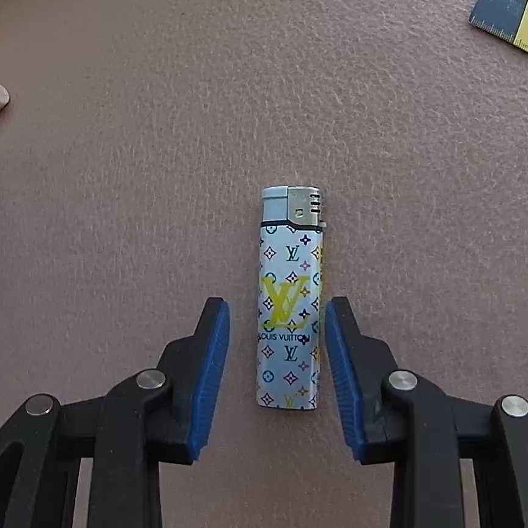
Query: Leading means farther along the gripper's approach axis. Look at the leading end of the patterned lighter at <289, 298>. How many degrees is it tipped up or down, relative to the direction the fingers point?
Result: Up by 67 degrees
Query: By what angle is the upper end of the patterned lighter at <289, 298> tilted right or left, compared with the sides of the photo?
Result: Right by 2 degrees
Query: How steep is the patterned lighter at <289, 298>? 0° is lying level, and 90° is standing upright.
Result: 4 degrees
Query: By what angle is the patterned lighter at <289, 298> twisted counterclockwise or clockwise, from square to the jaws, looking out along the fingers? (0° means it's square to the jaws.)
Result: Clockwise by 2 degrees
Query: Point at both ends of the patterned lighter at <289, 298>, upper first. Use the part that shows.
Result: <293, 185> and <284, 410>
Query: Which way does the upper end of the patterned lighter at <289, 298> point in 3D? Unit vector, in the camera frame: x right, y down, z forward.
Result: x=0.04, y=-1.00, z=0.01
